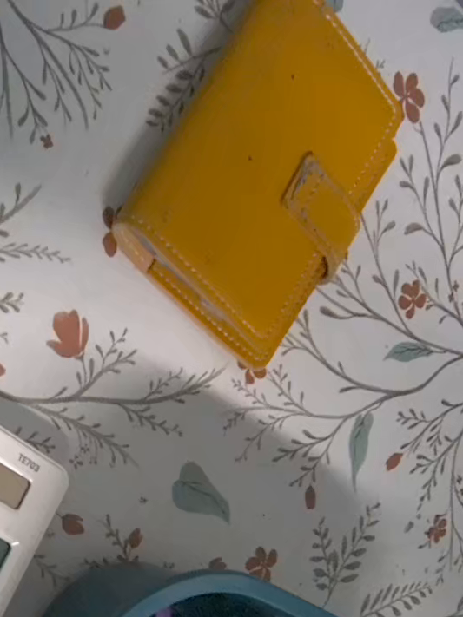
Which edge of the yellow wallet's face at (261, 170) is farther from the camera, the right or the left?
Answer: the right edge
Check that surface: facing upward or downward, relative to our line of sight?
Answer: upward
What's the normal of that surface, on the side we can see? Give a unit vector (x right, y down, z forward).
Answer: [0.54, -0.14, -0.83]
